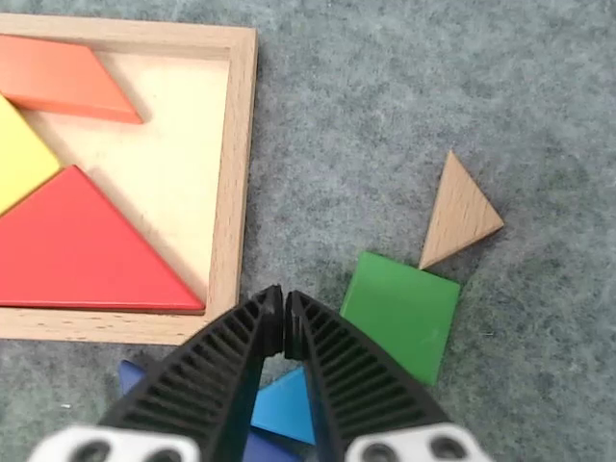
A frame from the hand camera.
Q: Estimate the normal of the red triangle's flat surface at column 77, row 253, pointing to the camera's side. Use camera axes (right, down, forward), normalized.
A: [0.07, -0.25, -0.97]
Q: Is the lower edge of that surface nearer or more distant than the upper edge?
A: Nearer
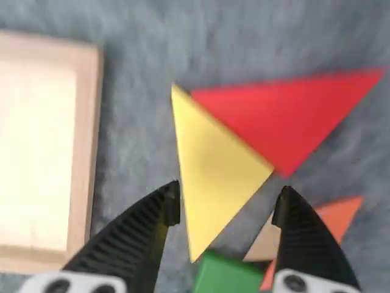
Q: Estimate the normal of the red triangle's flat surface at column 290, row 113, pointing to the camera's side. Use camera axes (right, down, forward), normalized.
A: [-0.03, 0.17, -0.98]
